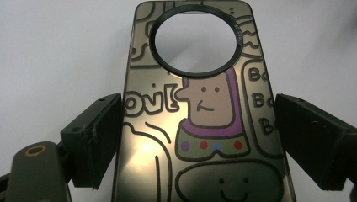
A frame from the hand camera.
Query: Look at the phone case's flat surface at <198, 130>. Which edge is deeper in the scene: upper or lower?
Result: The upper edge.
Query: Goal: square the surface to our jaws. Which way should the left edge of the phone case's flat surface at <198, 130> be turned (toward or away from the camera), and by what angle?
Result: Turn it toward the camera by 1°.
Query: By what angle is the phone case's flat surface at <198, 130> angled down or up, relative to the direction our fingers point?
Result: Up by 41°.
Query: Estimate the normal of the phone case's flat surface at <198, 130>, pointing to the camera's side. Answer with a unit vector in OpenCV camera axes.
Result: [-0.01, -0.40, -0.92]
